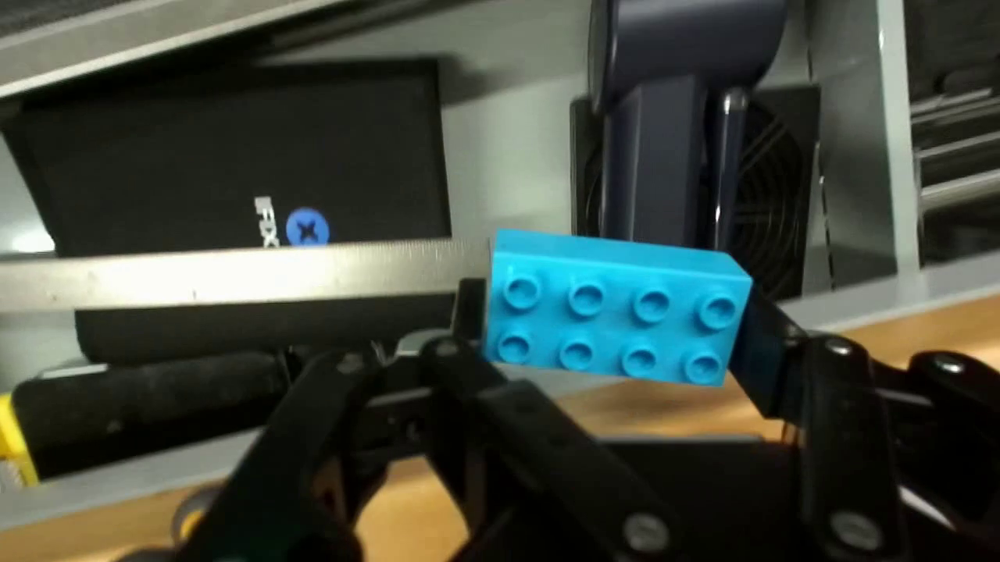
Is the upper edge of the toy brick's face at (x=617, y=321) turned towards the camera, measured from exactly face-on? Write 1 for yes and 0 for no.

1

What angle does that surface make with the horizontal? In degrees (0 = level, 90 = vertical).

4°

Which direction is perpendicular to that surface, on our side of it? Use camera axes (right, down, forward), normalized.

(-0.01, 0.31, -0.95)

